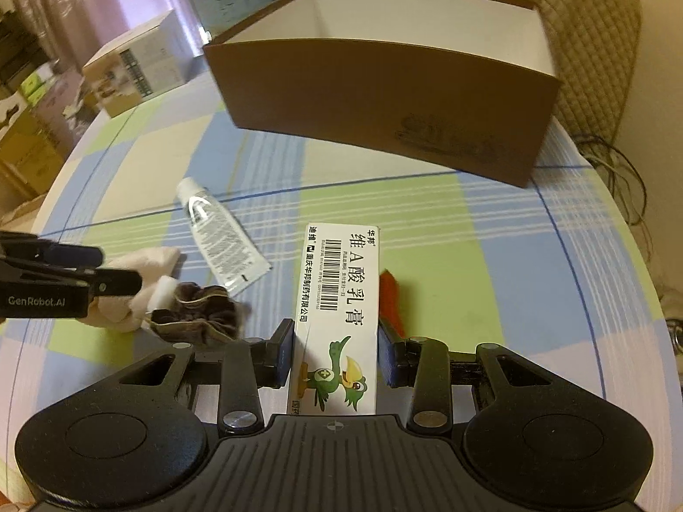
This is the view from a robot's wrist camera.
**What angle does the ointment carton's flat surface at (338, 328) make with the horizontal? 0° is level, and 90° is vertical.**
10°

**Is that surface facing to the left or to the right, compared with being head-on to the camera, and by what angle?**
0°

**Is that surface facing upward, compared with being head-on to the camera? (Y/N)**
Y

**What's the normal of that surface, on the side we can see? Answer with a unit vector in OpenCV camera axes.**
[0.01, -0.44, -0.90]

